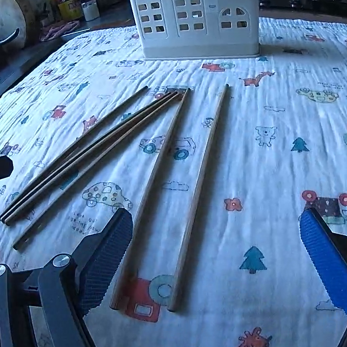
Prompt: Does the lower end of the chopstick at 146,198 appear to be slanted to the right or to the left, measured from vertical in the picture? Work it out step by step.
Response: Ends: lower 112,308; upper 188,88
Result: to the left

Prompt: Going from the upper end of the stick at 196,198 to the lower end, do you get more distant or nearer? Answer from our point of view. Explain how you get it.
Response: Ends: lower 169,311; upper 224,83
Axis, upper to lower (right, down, forward): [-0.26, 0.77, -0.58]
Result: nearer

